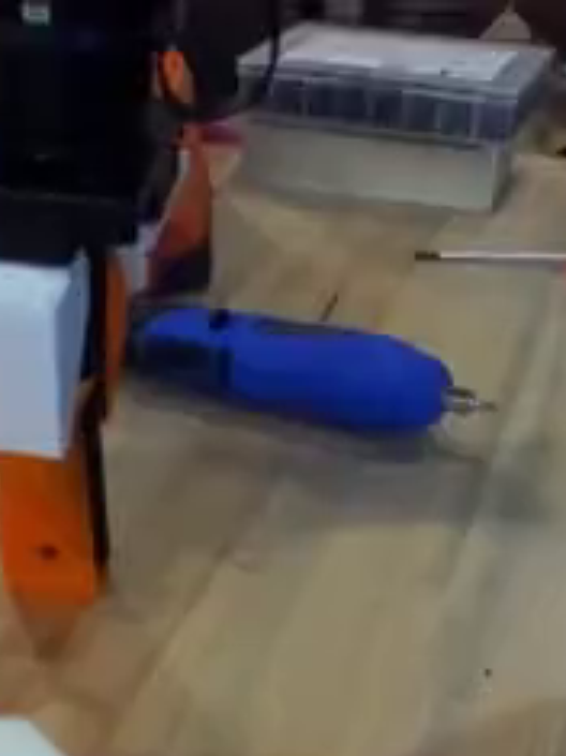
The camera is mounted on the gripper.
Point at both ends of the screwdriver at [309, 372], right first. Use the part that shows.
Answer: [489, 409] and [129, 335]
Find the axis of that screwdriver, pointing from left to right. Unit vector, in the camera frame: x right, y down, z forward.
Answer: [0.93, 0.19, -0.32]
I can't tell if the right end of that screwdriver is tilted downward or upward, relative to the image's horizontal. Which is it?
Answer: Downward
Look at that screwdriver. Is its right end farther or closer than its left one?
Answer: Closer
